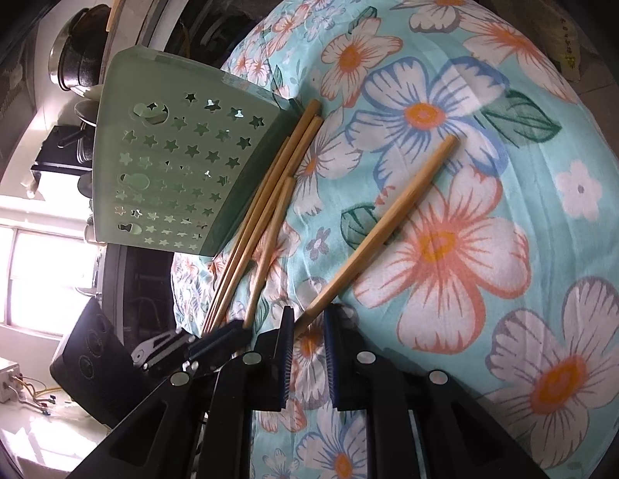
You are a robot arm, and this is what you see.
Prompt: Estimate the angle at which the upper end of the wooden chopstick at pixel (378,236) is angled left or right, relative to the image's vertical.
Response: 39° right

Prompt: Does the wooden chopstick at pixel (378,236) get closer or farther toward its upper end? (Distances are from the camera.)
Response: Closer

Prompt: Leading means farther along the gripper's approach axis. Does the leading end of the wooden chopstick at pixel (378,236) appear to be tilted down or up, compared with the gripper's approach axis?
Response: Down

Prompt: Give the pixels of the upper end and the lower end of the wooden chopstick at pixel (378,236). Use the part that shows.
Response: (454,135) and (294,332)

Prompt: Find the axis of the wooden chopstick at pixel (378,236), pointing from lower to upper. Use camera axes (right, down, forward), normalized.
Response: x=0.51, y=-0.74, z=-0.44

